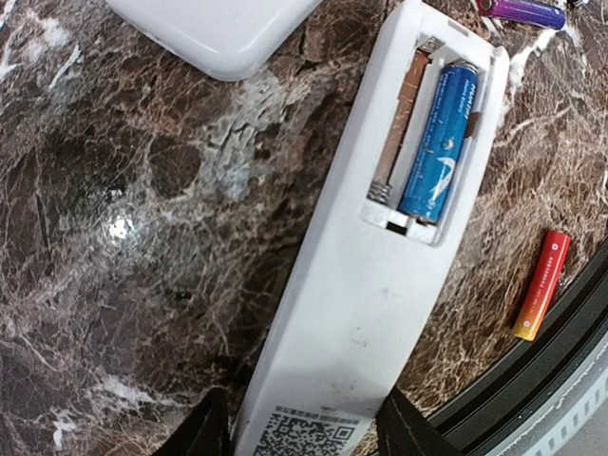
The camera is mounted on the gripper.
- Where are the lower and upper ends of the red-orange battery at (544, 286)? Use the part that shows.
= (523, 338) and (560, 232)
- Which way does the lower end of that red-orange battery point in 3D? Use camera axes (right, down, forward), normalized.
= [-0.37, 0.93, 0.02]
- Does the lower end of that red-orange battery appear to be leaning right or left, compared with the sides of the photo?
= left
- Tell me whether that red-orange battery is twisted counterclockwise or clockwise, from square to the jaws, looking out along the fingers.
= clockwise
